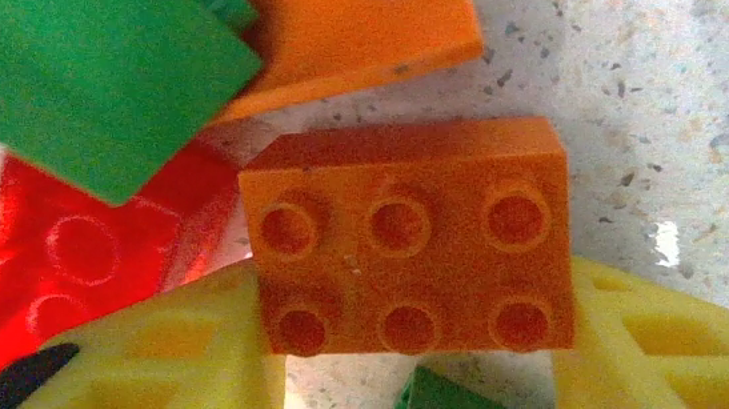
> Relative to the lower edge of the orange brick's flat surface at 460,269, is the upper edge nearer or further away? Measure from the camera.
nearer
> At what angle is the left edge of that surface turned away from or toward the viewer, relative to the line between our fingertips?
5 deg away from the viewer
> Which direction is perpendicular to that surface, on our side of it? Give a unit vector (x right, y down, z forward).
(-0.18, 0.35, -0.92)
